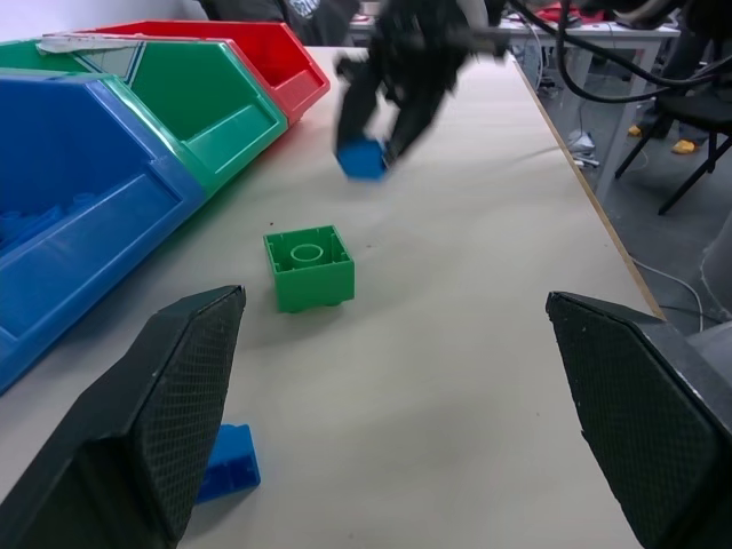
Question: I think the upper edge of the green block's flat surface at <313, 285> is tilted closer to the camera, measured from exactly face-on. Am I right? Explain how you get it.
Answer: Normal (right, down, forward): [0.23, 0.57, -0.79]
Result: Yes

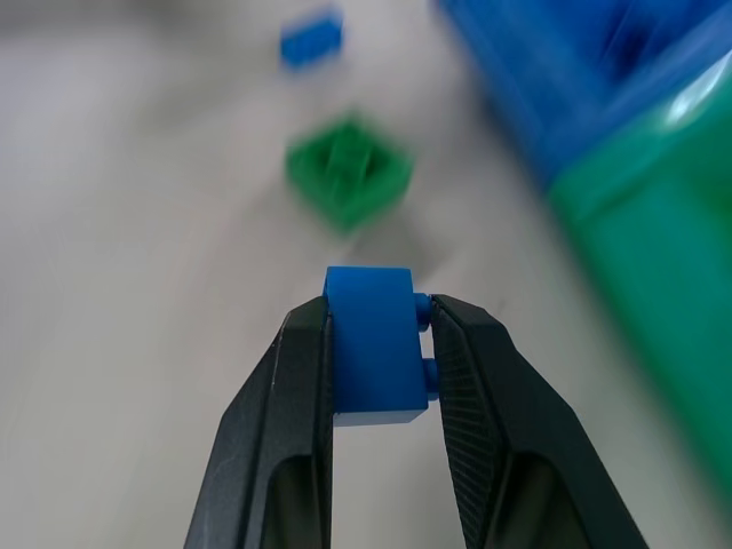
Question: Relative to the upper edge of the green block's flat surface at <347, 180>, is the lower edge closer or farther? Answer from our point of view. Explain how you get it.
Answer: Normal (right, down, forward): [0.08, -0.46, -0.88]
Result: Closer

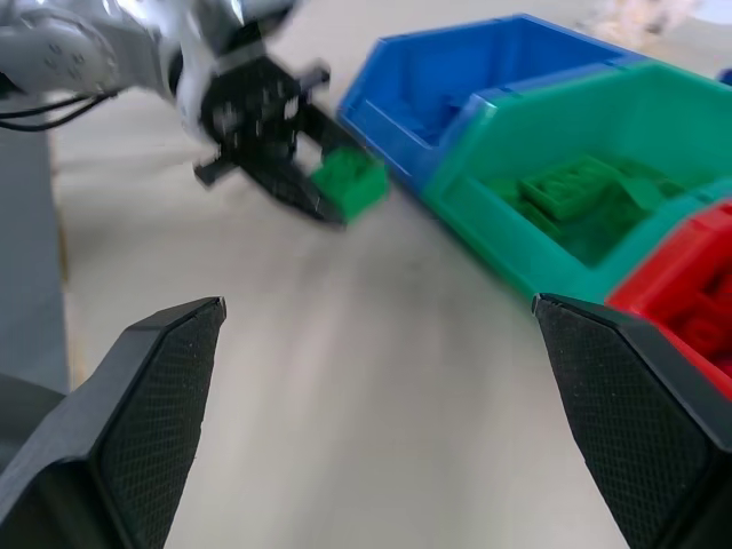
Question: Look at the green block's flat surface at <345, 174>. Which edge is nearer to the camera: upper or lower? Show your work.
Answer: Normal (right, down, forward): [-0.10, -0.53, -0.84]
Result: Lower

